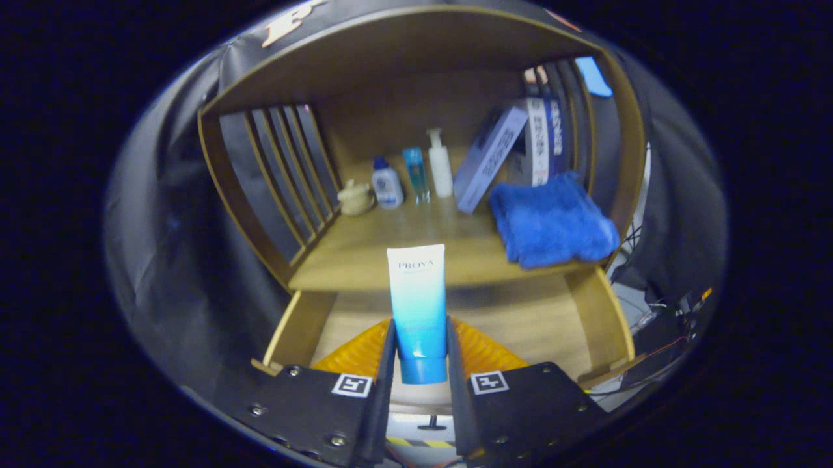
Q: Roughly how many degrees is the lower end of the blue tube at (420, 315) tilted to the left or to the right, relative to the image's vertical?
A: 4 deg right
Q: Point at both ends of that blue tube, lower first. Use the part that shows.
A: (425, 383) and (415, 246)
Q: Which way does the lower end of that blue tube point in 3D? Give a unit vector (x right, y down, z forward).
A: (0.05, 0.94, -0.32)
